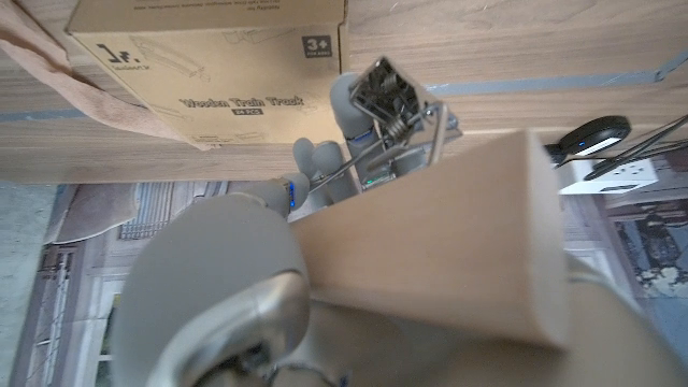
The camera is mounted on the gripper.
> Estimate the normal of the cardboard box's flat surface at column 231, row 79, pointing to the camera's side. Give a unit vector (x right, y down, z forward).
x=0.00, y=0.93, z=-0.36
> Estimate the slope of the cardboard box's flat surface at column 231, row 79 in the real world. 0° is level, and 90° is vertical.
2°
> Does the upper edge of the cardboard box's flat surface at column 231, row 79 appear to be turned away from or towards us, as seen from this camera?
towards us
